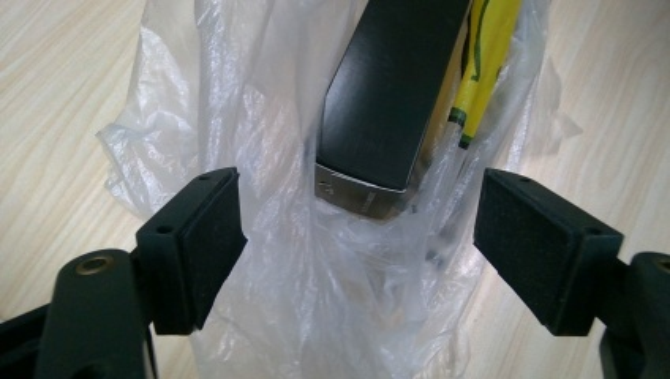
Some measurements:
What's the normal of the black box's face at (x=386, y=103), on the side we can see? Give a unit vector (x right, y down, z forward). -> [0.02, -0.28, -0.96]
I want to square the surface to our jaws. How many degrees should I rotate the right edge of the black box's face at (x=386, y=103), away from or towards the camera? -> Turn it towards the camera by 1°.
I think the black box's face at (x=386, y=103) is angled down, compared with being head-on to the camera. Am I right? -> No.
